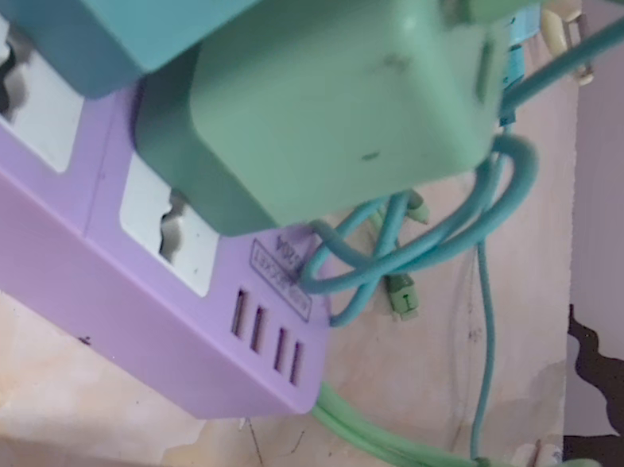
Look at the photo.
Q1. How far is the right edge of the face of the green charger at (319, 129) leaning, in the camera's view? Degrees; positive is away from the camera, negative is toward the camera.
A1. -6

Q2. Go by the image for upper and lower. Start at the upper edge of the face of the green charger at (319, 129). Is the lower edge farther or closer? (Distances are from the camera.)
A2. Farther.

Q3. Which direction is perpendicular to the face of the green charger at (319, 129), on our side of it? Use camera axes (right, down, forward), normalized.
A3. (-0.09, 0.84, -0.54)

